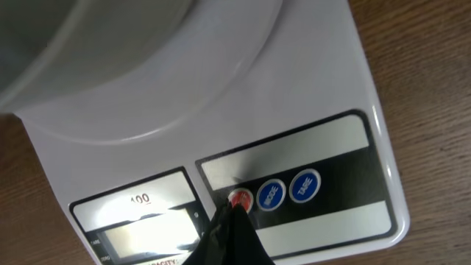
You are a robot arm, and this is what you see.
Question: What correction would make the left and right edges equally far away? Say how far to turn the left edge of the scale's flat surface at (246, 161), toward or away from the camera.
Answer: turn it 8° toward the camera

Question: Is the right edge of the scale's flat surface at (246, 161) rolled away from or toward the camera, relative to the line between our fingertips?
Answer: toward

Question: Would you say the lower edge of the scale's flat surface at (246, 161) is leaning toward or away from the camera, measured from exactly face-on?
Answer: away

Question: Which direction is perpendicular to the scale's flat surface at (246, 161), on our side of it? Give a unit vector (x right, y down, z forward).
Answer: [-0.17, 0.23, -0.96]

